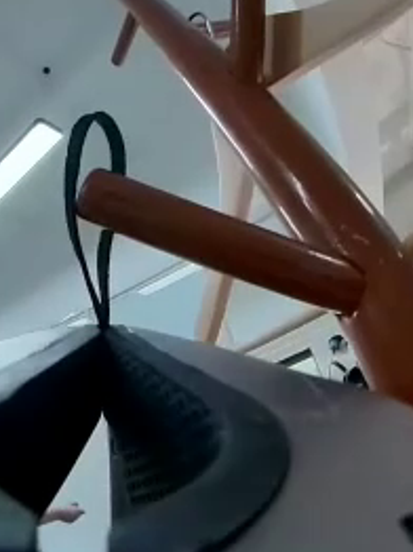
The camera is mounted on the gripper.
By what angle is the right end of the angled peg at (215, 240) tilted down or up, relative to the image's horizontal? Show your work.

Ends: right (362, 295); left (82, 188)
Result: down by 21 deg

